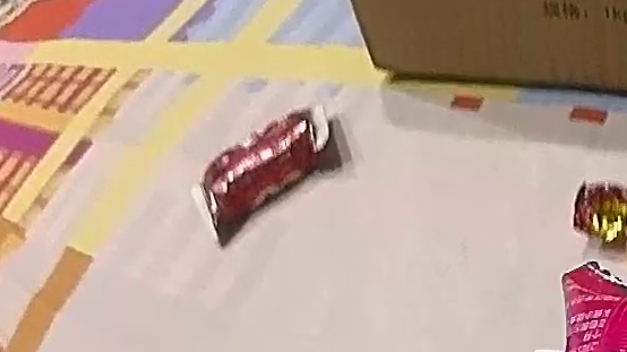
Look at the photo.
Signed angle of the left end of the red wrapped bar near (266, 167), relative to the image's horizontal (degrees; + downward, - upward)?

36

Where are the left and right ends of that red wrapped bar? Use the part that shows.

(201, 216) and (332, 120)

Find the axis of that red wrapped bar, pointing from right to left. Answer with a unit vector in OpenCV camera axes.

x=-0.83, y=0.56, z=-0.01

